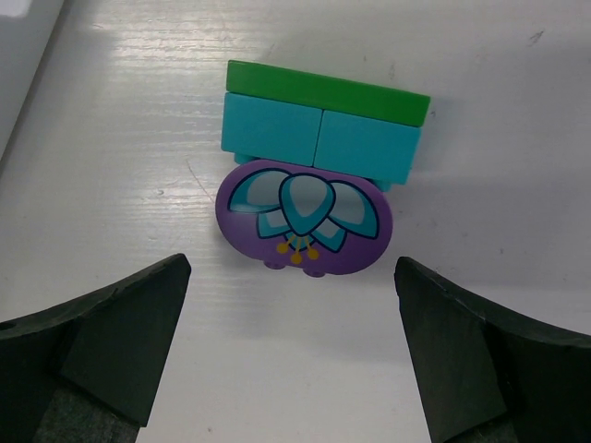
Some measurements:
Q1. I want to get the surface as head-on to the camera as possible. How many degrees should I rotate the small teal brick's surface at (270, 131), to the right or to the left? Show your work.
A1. Normal (right, down, forward): [-0.09, 0.33, -0.94]
Result: turn it 9 degrees to the right

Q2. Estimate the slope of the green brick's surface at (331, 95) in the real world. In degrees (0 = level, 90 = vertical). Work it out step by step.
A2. Normal (right, down, forward): [-0.09, 0.33, -0.94]
Up: [-0.10, 0.37, -0.92]
Result: 2 degrees

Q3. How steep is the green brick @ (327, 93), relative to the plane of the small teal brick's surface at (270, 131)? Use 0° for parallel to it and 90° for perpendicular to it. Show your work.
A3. Ends: right (426, 113); left (227, 74)
Axis, left to right (right, down, forward): [0.98, 0.19, -0.03]
Other normal: [-0.09, 0.33, -0.94]
Result: 0 degrees

